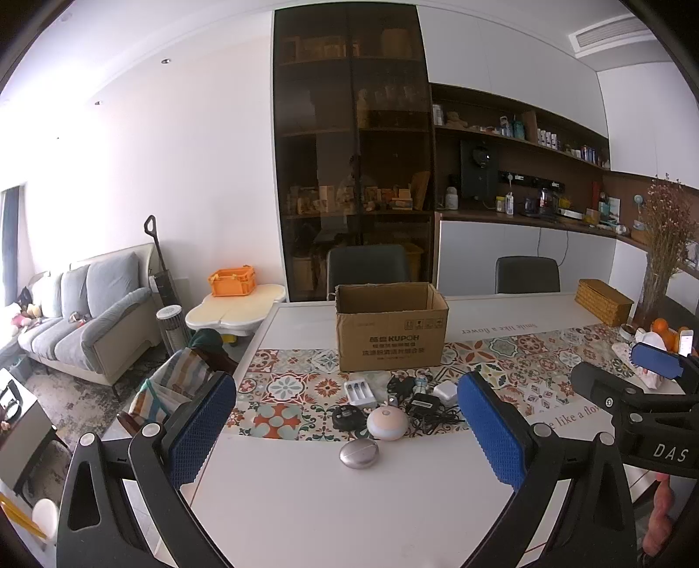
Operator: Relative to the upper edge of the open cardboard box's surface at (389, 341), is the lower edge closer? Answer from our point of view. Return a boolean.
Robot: False
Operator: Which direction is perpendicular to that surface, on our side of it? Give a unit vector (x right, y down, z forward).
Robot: [0.01, 0.38, -0.93]
